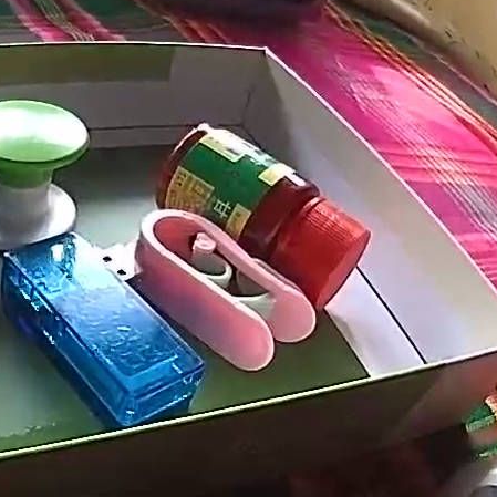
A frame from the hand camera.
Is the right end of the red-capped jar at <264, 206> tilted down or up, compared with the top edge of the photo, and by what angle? 36° down
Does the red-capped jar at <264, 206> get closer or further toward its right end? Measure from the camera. closer
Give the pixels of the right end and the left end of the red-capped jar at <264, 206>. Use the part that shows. <351, 273> and <175, 144>
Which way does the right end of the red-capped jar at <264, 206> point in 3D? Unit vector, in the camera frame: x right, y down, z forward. x=0.78, y=0.59, z=-0.21
